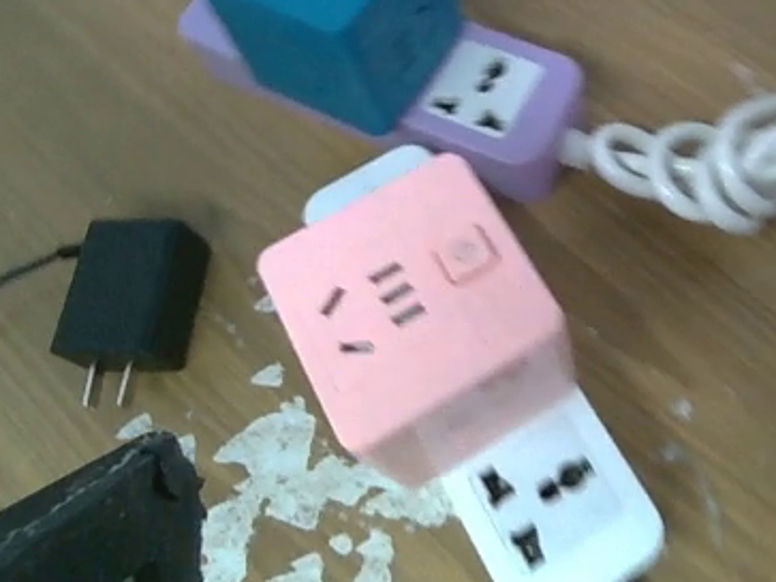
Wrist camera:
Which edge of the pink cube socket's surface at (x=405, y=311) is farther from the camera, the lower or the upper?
the upper edge
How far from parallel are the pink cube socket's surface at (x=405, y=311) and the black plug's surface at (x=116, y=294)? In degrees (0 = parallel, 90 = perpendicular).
1 degree
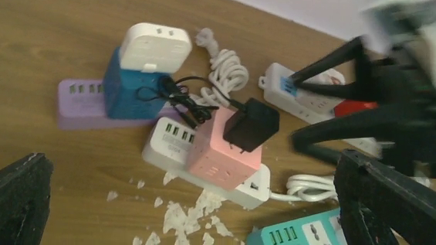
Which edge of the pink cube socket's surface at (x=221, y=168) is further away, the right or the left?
the left edge
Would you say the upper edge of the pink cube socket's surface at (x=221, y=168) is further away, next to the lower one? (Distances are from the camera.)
no
